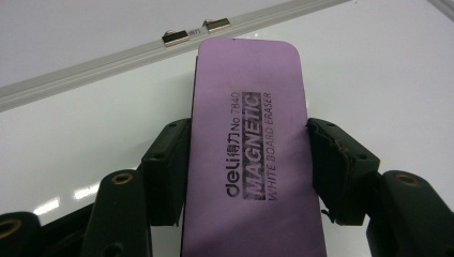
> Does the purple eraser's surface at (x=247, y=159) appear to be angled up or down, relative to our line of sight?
Up.
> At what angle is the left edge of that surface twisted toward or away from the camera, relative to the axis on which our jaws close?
4 degrees toward.
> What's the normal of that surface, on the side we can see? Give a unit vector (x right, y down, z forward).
x=0.07, y=-0.38, z=-0.92
